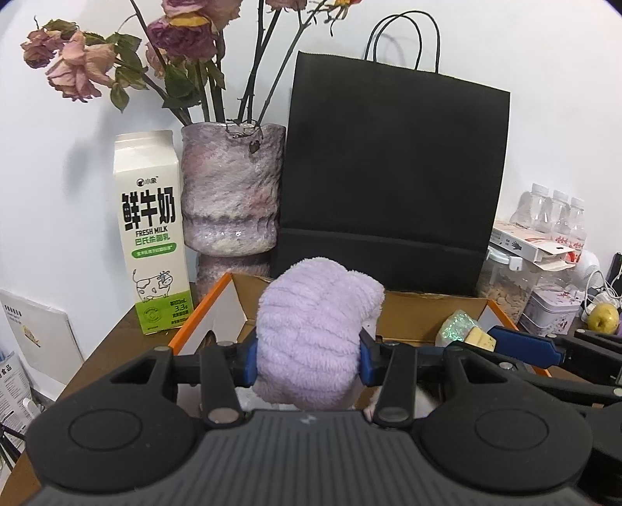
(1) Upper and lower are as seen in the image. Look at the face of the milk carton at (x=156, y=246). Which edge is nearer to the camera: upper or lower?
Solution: Upper.
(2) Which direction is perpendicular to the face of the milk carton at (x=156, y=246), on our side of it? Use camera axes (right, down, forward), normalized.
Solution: x=0.56, y=0.33, z=-0.76
